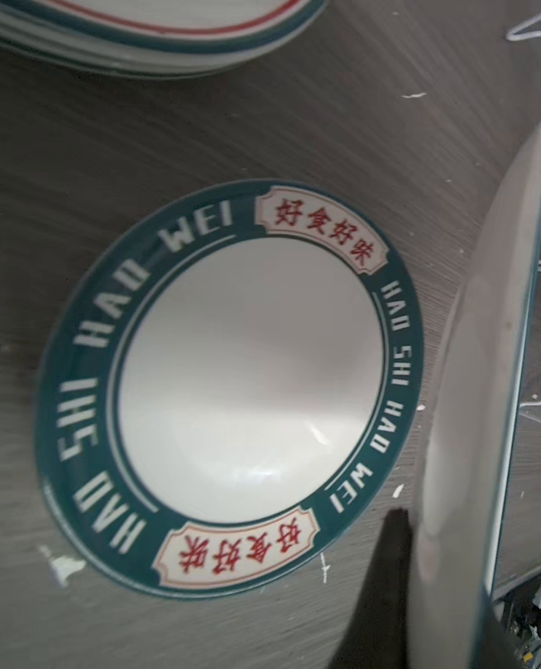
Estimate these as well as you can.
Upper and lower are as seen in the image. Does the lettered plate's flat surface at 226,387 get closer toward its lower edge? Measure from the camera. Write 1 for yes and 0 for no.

0

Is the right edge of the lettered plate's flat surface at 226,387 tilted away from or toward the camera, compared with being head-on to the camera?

away from the camera

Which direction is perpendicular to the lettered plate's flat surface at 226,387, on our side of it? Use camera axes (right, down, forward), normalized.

(0.41, 0.13, -0.90)

